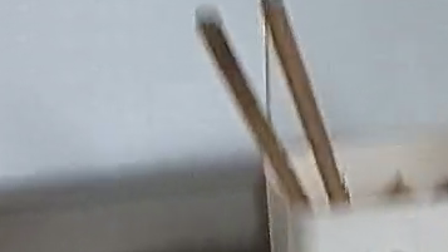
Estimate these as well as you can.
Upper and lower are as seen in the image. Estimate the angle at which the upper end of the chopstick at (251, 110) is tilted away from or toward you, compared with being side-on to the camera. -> 38° toward
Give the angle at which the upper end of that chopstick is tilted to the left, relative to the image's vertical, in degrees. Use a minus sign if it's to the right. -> 28
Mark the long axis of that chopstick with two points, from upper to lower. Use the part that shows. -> (201, 11) and (304, 209)
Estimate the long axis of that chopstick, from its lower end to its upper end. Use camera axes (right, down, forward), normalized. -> [-0.41, -0.69, -0.60]
